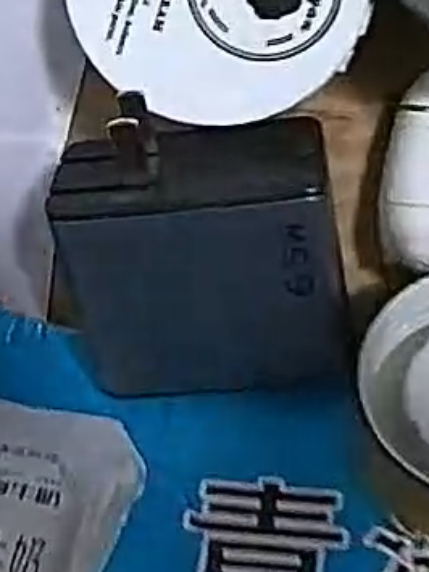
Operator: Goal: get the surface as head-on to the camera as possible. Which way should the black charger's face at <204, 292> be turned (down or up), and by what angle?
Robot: turn it 37° up
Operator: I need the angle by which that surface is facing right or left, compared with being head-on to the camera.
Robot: 5° left
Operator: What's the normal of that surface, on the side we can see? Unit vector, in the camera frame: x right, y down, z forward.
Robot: (-0.06, 0.60, -0.80)
